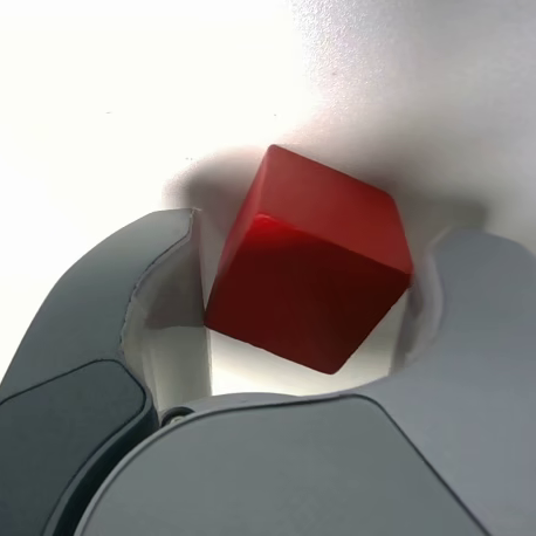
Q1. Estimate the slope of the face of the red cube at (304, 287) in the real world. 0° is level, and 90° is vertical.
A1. 3°

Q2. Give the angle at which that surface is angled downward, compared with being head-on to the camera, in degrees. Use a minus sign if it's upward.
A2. 38

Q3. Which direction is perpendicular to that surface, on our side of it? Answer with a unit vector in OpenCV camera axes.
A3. (-0.05, 0.58, -0.81)

